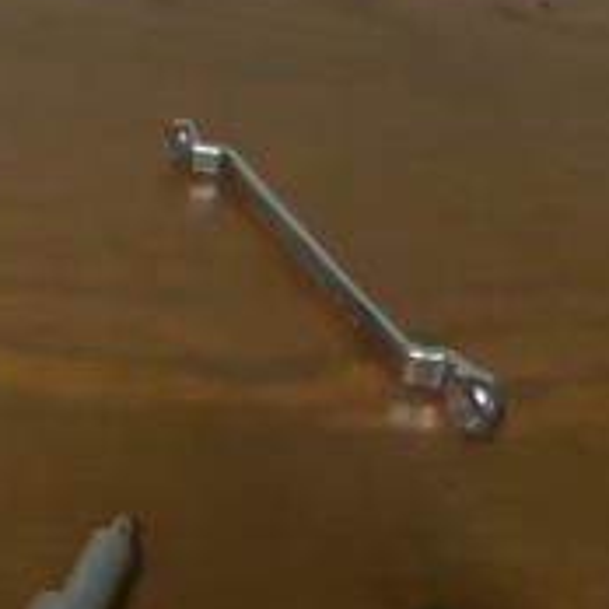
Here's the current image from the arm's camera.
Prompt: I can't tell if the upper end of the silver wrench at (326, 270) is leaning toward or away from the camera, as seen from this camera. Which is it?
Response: away

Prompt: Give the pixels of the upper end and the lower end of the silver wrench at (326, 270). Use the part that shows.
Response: (176, 117) and (488, 436)

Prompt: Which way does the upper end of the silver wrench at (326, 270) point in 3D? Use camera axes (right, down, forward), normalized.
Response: x=-0.57, y=-0.61, z=0.55

